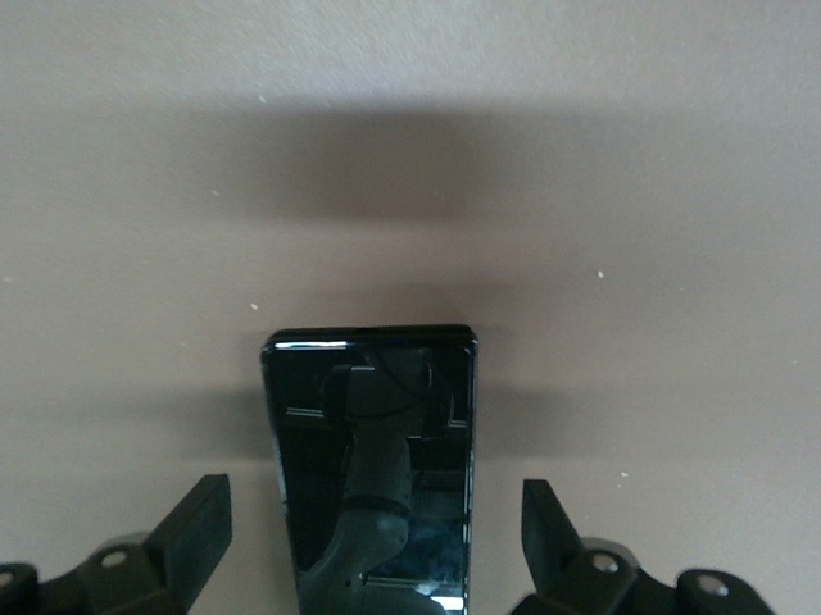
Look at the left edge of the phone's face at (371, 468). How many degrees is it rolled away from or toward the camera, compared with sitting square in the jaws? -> away by 1 deg
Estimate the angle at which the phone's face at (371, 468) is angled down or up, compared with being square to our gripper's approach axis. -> down by 14 deg
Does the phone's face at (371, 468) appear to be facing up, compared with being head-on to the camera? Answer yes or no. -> no
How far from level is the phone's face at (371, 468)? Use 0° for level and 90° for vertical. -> 3 deg
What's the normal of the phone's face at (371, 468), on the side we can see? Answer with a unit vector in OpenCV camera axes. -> (-0.01, 0.35, -0.94)
